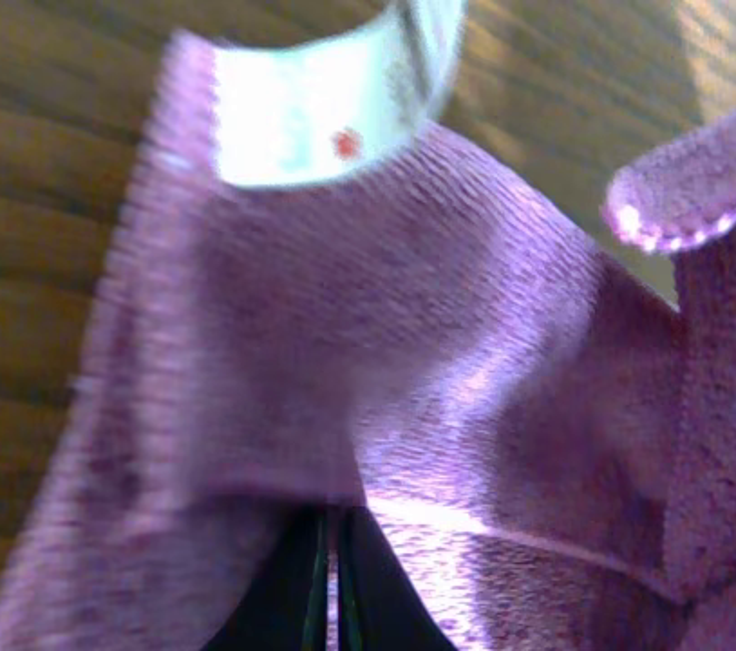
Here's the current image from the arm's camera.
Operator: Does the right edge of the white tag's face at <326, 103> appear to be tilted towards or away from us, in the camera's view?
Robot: Away from us.
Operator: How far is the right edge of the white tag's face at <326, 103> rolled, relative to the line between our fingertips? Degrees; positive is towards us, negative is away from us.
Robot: -28
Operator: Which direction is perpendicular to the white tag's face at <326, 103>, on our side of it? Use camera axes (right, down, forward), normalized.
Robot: [0.53, 0.16, -0.83]
